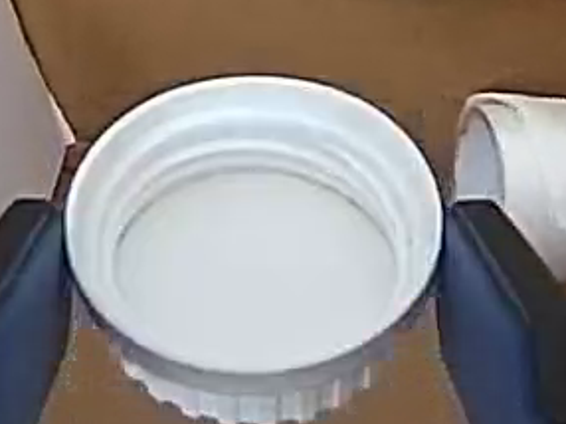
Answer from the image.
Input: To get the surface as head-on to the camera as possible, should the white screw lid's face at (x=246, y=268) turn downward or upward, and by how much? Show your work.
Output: Normal (right, down, forward): (-0.01, -0.63, -0.78)
Result: Turn it 37° down
